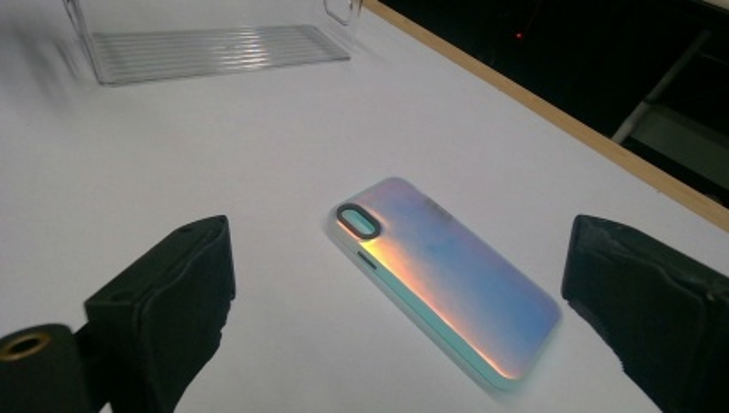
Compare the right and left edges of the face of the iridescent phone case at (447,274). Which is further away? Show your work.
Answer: Normal (right, down, forward): (0.20, -0.69, -0.69)
Result: The right edge.
